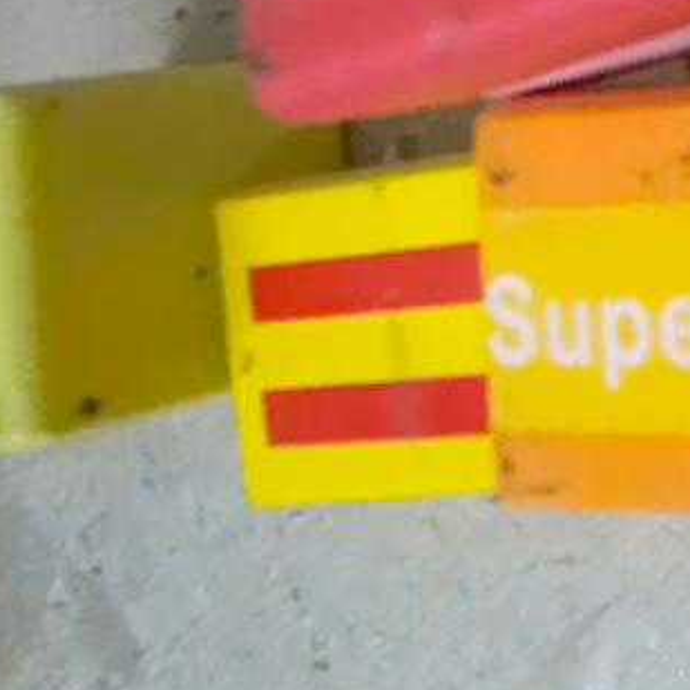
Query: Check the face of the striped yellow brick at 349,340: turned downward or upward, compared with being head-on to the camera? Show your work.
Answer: Normal (right, down, forward): (-0.81, 0.21, -0.55)
Result: down
